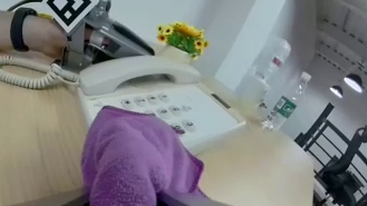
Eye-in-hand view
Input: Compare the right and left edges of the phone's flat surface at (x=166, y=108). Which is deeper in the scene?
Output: Right.
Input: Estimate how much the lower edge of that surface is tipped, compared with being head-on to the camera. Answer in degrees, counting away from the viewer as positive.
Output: -50
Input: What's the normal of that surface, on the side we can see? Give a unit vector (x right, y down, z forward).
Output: (0.33, -0.76, -0.57)
